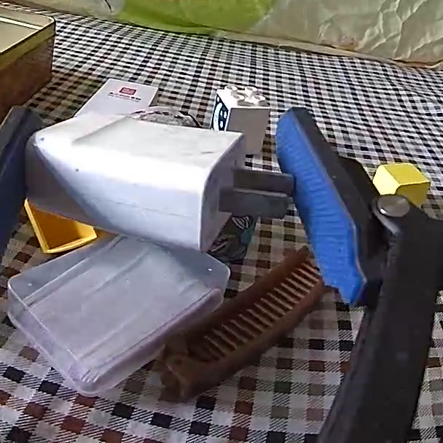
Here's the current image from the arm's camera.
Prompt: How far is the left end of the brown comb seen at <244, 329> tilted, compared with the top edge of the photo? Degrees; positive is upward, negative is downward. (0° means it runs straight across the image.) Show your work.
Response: Ends: left <159, 387>; right <322, 262>
Result: -38

